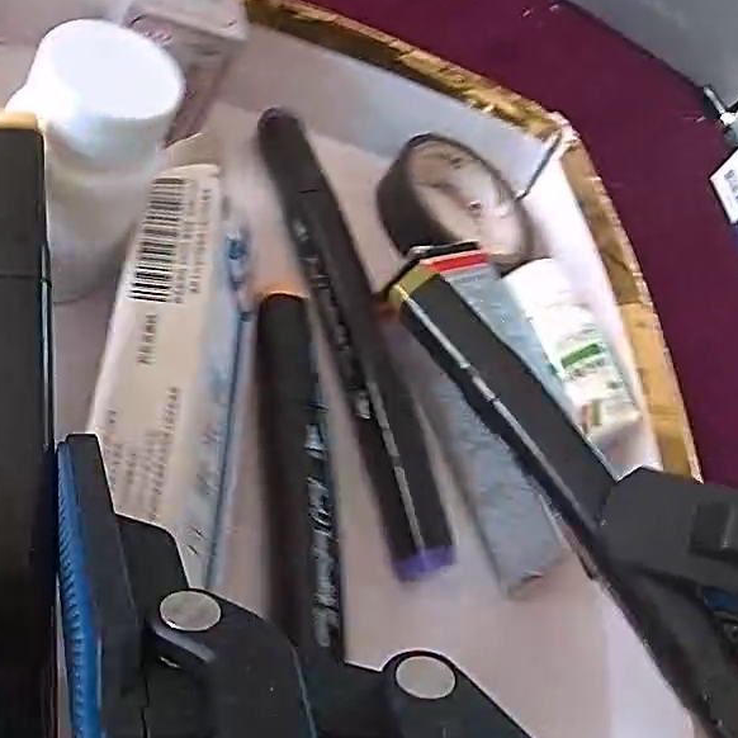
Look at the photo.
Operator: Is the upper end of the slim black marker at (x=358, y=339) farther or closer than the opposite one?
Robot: farther
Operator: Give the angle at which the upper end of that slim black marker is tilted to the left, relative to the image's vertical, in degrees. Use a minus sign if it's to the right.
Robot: 19
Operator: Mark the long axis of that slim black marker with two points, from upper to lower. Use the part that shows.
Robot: (x=268, y=109) and (x=427, y=574)
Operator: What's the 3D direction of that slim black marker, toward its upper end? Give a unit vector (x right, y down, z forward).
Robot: x=-0.31, y=-0.86, z=0.40
